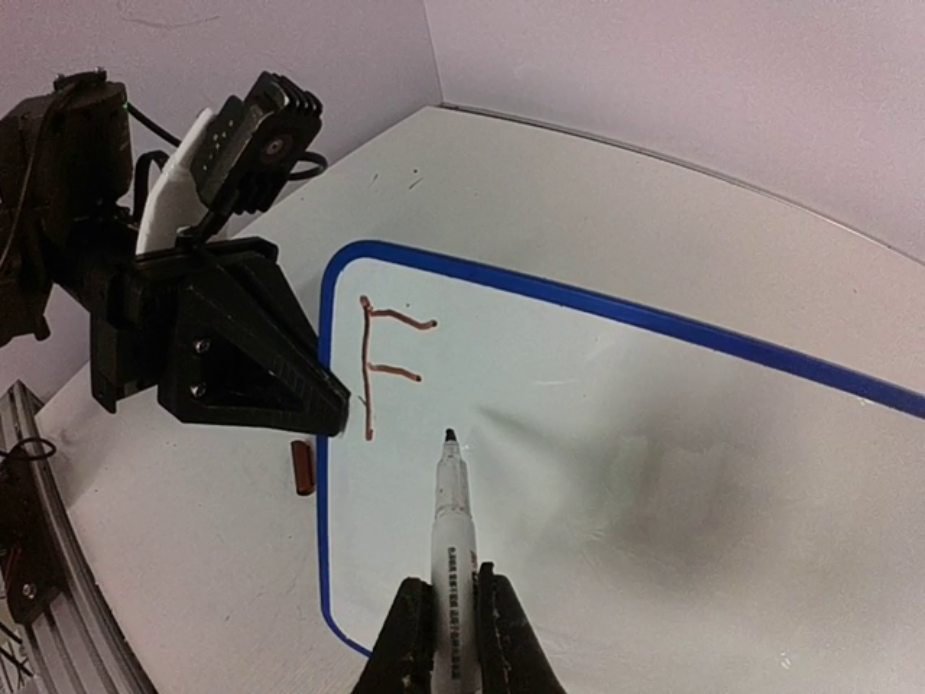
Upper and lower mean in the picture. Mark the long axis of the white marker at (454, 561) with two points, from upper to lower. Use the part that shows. (451, 430) and (456, 693)
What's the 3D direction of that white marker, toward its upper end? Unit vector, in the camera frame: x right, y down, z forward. (-0.03, -0.36, 0.93)
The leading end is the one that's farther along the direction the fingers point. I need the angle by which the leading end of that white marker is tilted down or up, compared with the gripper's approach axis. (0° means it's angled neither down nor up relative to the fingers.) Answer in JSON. {"direction": "down", "degrees": 5}
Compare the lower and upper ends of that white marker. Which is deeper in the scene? the upper end
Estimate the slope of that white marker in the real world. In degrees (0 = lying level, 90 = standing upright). 28°
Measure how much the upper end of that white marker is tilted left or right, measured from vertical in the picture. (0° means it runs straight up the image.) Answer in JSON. {"direction": "left", "degrees": 1}
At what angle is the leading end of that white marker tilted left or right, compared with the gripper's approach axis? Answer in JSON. {"direction": "none", "degrees": 0}
